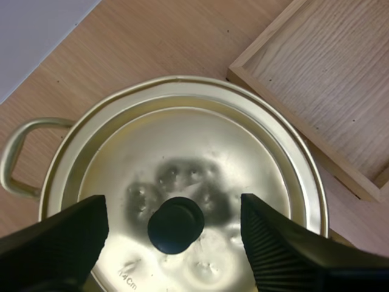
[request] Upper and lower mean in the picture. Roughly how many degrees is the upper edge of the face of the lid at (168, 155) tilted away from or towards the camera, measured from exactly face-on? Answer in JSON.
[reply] {"direction": "away", "degrees": 4}
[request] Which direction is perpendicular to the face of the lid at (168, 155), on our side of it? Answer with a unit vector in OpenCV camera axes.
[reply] x=-0.06, y=-0.10, z=-0.99
